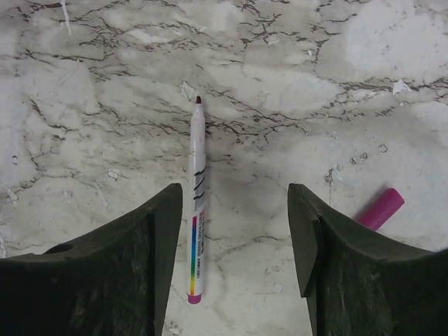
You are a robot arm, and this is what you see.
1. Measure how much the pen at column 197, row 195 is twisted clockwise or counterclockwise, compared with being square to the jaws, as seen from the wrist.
4° clockwise
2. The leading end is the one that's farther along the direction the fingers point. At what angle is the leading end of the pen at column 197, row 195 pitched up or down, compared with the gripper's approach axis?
51° up
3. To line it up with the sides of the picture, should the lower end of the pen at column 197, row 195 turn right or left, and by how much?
Turn it 1° right
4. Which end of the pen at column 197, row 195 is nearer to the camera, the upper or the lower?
Upper
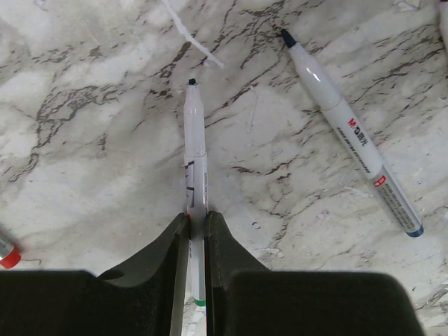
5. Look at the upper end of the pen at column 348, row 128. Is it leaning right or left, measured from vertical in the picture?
Left
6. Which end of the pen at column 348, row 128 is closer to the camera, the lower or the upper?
Upper
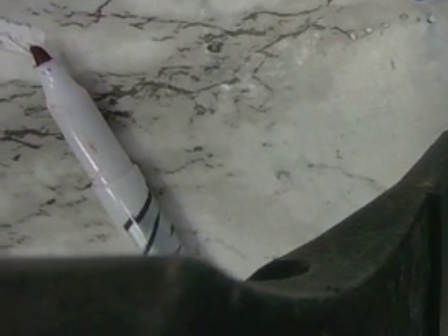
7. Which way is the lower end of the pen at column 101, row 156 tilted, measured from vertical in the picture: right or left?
Right
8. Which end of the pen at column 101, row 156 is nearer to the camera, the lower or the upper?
Upper
